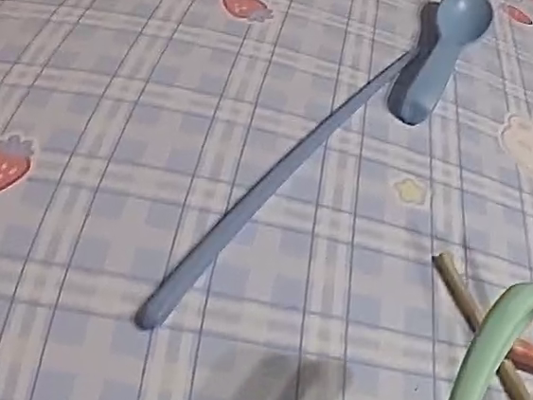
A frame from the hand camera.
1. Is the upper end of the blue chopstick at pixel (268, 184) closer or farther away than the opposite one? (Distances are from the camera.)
farther away
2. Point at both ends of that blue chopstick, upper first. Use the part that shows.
(411, 54) and (140, 328)
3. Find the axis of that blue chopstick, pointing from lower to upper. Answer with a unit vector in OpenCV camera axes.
(0.52, -0.56, 0.64)
